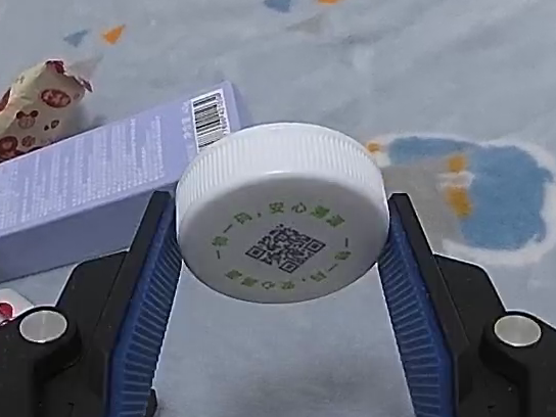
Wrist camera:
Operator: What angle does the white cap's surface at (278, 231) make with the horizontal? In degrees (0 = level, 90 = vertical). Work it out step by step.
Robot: Normal (right, down, forward): [0.06, 0.68, -0.73]
Up: [-0.31, -0.52, -0.80]
Result: 78°
